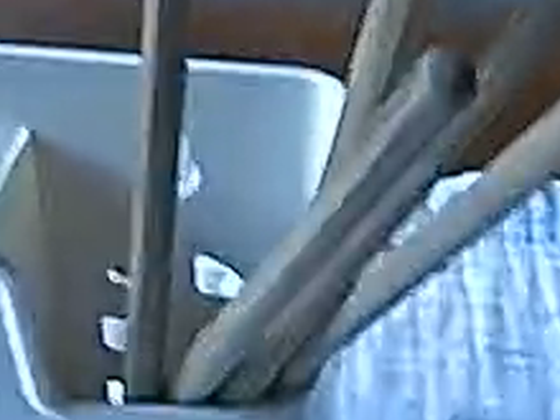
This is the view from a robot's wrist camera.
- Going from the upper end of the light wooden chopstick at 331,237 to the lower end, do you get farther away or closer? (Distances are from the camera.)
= Farther away.
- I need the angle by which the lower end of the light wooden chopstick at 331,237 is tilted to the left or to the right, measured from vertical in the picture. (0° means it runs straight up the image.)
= 38 deg to the left.
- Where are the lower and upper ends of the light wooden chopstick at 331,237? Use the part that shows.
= 195,407 and 464,66
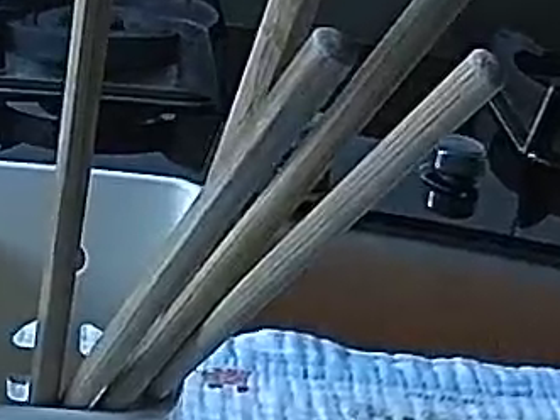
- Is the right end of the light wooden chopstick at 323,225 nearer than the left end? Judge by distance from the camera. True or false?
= True.
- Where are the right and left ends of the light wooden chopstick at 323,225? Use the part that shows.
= 499,59 and 145,393
